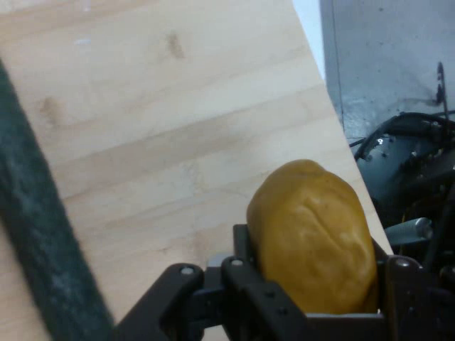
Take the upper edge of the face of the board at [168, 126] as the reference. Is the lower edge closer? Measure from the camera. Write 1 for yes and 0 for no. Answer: 1
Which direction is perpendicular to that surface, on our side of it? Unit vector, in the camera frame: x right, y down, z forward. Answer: x=0.06, y=-0.15, z=-0.99
